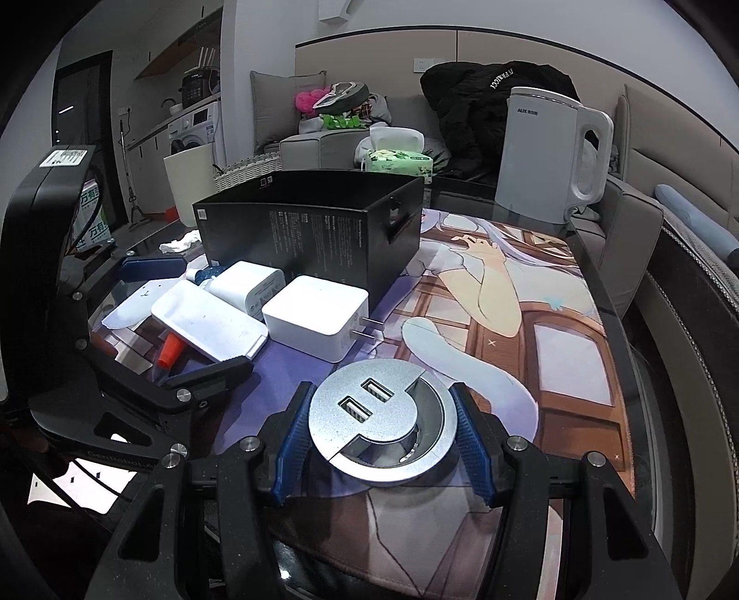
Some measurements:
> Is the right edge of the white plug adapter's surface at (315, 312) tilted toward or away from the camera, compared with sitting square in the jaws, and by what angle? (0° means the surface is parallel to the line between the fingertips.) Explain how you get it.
Normal (right, down, forward): [-0.02, -0.80, -0.59]
Line between the fingertips: [1.00, 0.00, -0.04]
Result: 0°
